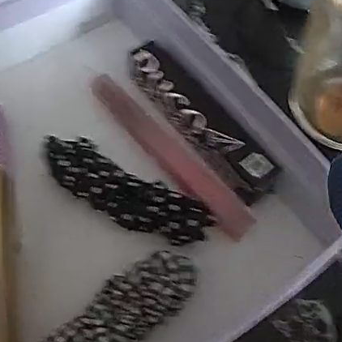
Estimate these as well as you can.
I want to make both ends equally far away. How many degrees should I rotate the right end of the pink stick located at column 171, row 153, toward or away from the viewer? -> Turn it 21 degrees away from the viewer.
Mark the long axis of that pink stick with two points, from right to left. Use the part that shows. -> column 249, row 229 and column 95, row 76
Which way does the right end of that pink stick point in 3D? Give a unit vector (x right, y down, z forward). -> [0.66, 0.68, -0.32]
